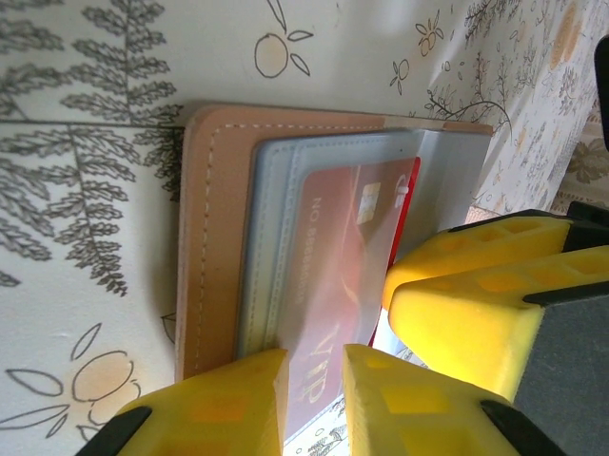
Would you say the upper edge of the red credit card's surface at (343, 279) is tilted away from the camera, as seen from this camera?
no
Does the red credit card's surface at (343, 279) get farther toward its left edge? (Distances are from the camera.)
no
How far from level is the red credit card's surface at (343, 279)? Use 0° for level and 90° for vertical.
1 deg
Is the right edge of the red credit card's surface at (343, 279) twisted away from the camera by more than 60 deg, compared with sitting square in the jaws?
no
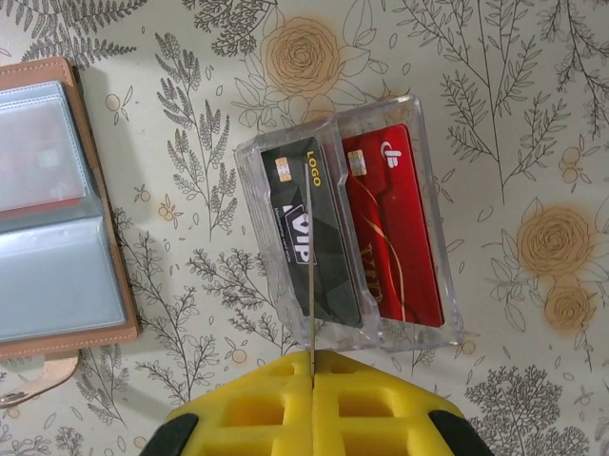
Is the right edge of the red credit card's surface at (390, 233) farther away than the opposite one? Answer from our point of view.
no
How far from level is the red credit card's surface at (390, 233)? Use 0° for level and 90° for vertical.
46 deg
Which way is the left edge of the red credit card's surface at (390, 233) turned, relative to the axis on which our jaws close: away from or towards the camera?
away
